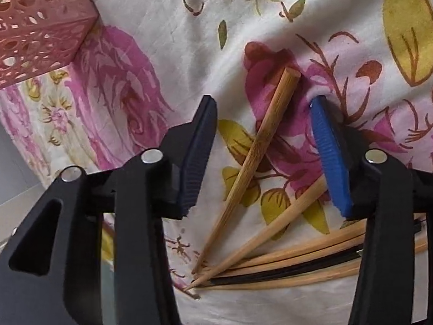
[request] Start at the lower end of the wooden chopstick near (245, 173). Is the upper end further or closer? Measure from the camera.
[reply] closer
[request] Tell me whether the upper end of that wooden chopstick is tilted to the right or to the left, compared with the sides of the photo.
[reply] right
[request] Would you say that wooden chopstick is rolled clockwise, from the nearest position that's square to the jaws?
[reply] yes
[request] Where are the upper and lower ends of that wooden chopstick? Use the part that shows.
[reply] (294, 69) and (194, 273)
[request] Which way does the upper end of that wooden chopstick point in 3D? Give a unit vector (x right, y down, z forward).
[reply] (0.26, -0.68, -0.69)
